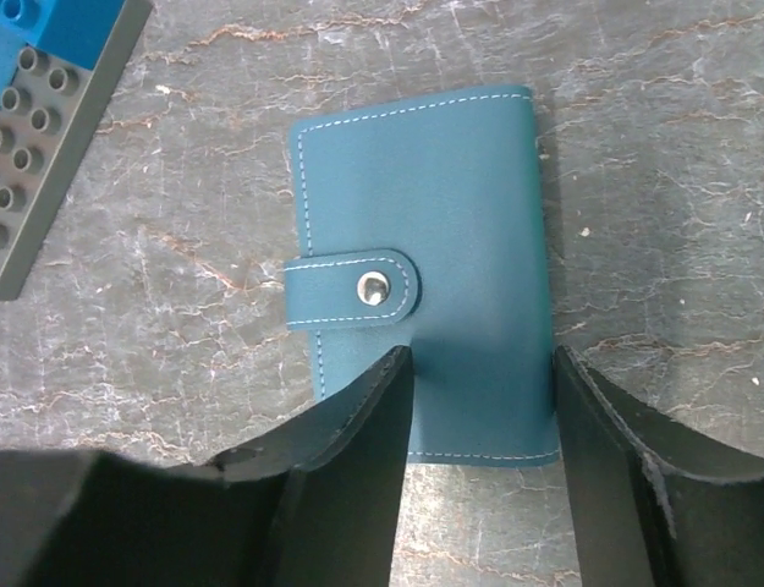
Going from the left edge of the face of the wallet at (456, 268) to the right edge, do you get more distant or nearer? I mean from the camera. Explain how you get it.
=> Normal (right, down, forward): x=-0.41, y=0.01, z=-0.91
Result: Nearer.
